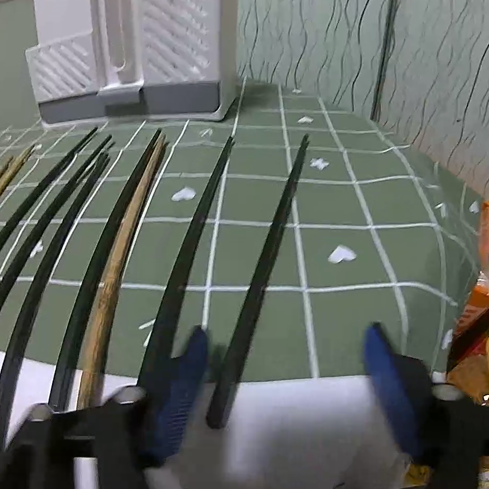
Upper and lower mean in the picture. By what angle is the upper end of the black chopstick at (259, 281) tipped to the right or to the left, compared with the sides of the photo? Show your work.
Ends: upper (308, 135); lower (213, 428)
Result: right by 18°
